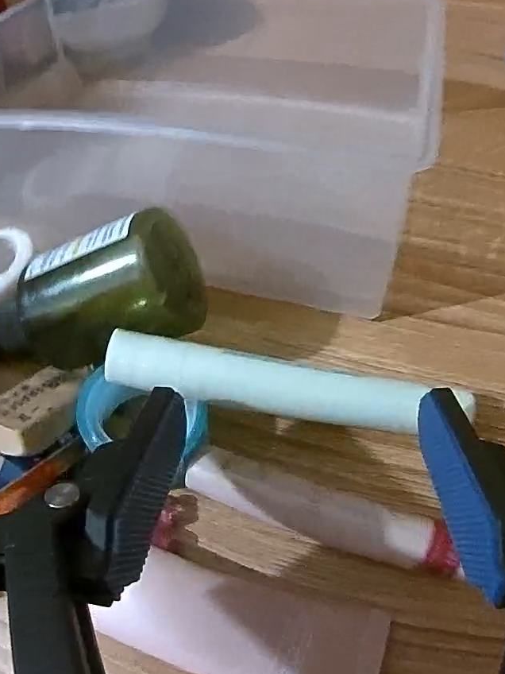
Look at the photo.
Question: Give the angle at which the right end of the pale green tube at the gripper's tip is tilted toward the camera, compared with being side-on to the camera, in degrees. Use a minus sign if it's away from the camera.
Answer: 0

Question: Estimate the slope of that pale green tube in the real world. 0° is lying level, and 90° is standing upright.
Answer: 10 deg

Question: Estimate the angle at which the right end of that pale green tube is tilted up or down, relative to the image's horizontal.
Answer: 11 deg down

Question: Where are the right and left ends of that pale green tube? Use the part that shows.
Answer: 425,413 and 106,350

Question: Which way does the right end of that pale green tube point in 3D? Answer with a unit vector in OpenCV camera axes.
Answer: (0.98, 0.20, -0.04)

